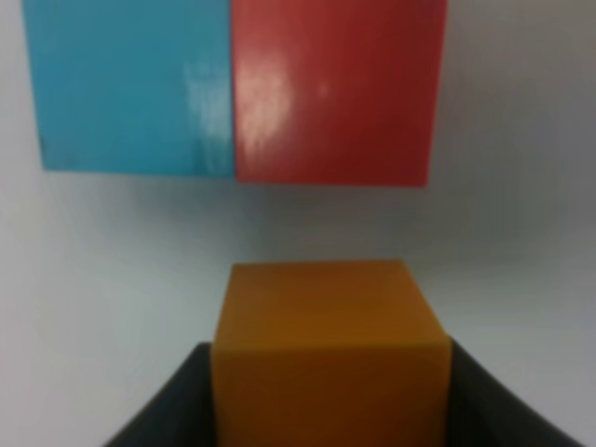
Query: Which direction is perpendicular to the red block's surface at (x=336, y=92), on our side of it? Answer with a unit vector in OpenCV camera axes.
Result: (-0.06, 0.30, -0.95)
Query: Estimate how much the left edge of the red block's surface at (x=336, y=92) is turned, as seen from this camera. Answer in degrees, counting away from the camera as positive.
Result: 0
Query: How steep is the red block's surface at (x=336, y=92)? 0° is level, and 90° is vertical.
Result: 2°
